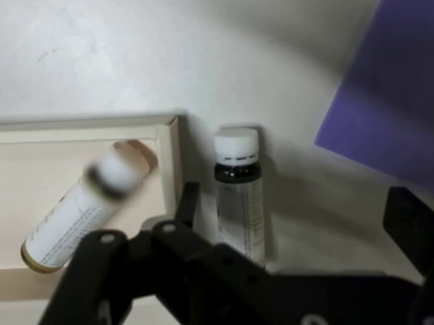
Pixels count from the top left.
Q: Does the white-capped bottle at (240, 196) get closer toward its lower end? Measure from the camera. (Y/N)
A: N
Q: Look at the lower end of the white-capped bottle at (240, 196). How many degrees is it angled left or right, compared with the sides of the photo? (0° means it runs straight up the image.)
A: 5° right
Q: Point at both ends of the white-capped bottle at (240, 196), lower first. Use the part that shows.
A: (246, 267) and (234, 128)
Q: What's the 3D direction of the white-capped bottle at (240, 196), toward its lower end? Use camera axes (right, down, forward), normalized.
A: x=0.09, y=0.95, z=0.28
